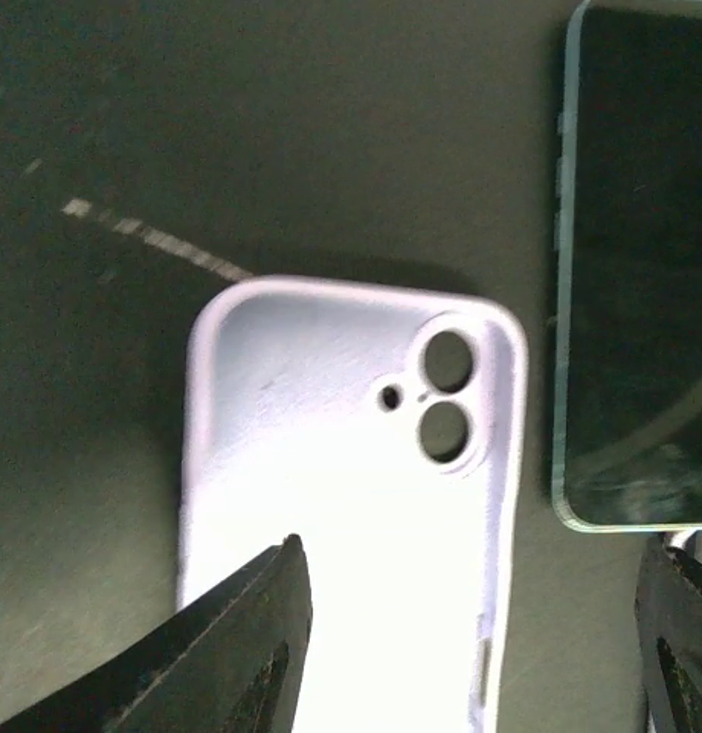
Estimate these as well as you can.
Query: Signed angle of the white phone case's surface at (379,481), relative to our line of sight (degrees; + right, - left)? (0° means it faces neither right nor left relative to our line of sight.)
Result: 24
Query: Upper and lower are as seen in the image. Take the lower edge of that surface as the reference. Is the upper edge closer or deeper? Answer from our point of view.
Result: closer
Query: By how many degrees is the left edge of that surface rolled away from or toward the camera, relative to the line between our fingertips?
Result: 33 degrees toward
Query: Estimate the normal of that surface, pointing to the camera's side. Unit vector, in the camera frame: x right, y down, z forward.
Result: (0.35, 0.09, -0.93)
